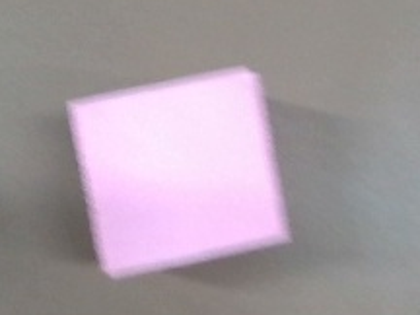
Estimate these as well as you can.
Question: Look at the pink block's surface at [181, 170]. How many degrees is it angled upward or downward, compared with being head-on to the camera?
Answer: upward by 4°

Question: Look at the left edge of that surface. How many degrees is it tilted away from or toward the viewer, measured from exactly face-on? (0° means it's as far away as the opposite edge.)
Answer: away from the viewer by 5°

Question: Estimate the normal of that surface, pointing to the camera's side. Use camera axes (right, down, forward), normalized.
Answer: (-0.06, -0.09, -0.99)

